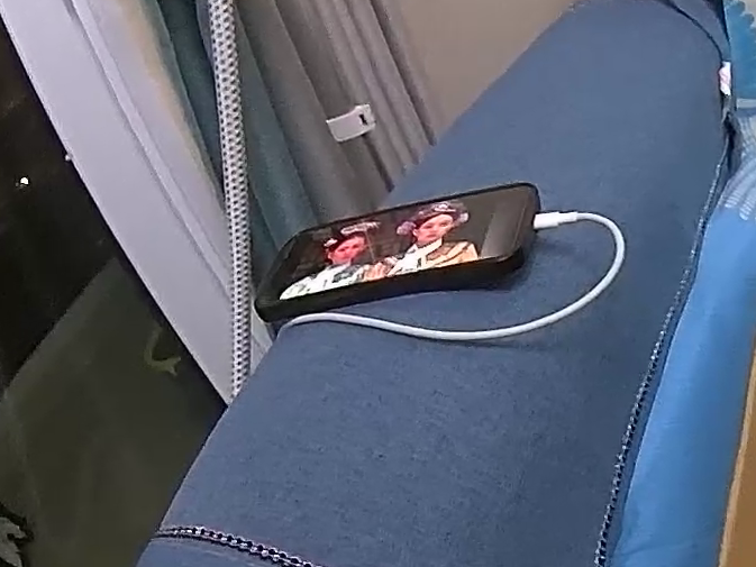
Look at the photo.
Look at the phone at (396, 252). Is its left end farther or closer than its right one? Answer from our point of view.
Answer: farther
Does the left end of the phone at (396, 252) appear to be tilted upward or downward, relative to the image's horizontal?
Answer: downward
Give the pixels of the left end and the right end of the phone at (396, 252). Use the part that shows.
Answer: (251, 287) and (543, 224)
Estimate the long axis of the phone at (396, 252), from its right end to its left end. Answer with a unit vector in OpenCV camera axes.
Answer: x=-0.90, y=0.16, z=0.40
